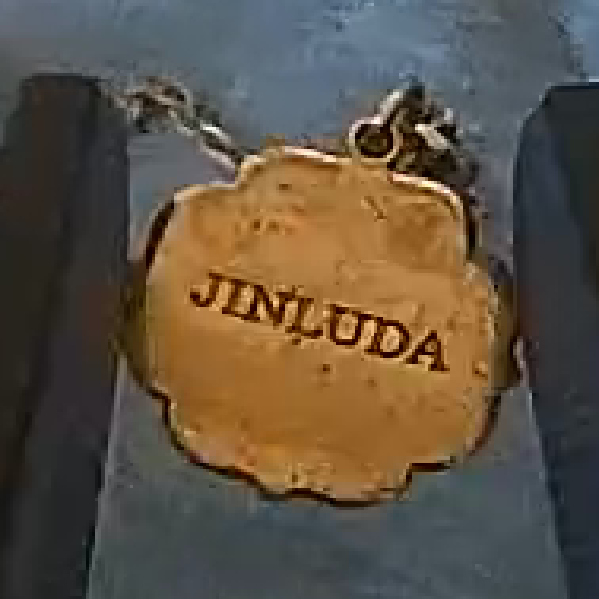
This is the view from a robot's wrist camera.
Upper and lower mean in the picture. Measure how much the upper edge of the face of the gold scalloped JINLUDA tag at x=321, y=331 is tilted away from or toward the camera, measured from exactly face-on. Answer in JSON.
{"direction": "away", "degrees": 5}
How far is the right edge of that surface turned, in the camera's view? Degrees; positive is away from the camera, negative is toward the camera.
-4
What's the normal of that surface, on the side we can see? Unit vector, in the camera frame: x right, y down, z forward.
[-0.08, -0.10, -0.99]
